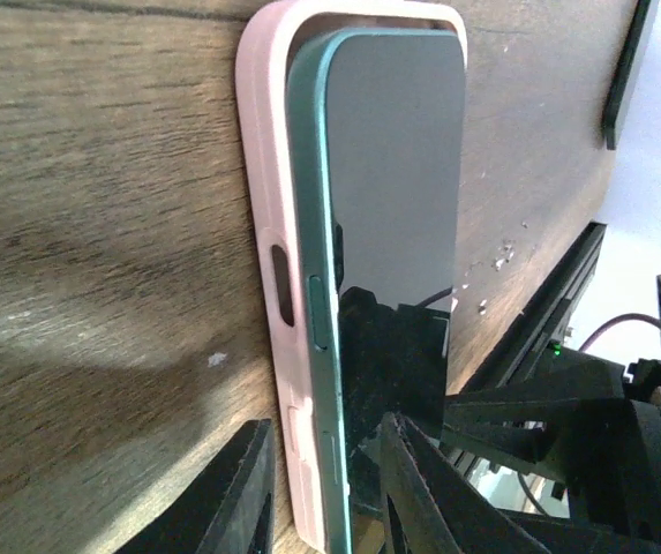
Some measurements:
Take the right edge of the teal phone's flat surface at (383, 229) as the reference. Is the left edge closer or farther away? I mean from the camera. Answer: Closer.
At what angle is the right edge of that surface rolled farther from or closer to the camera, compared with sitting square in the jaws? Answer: 52 deg farther from the camera.
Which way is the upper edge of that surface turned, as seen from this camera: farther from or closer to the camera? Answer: Closer to the camera.
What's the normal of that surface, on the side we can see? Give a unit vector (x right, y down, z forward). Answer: [0.79, 0.20, -0.58]
